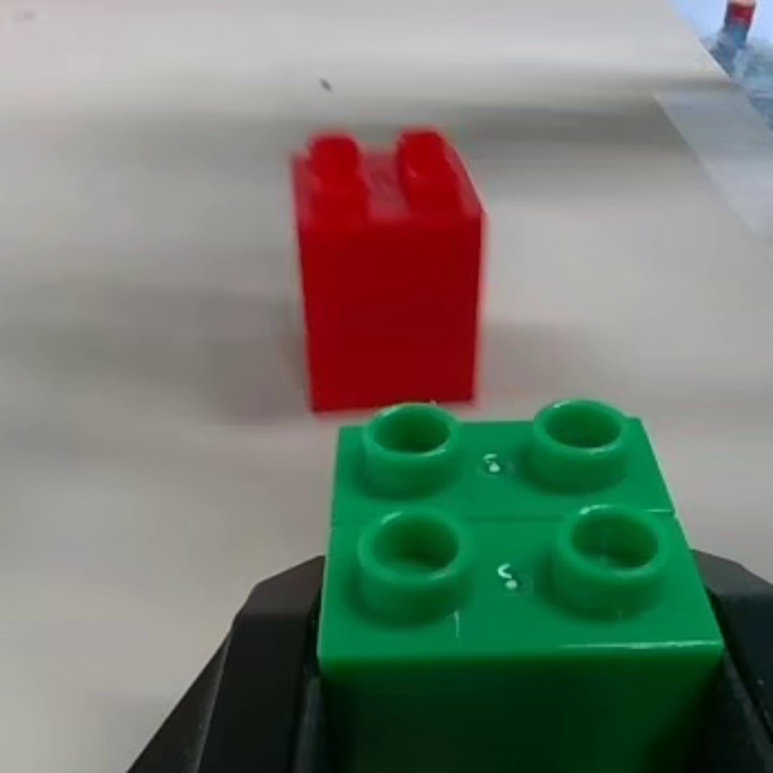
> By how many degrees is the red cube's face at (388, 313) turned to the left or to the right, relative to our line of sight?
To the right by 4 degrees
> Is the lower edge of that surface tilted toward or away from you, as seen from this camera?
Away from me
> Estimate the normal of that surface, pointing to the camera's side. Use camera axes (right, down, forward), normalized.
[0.07, 0.47, -0.88]
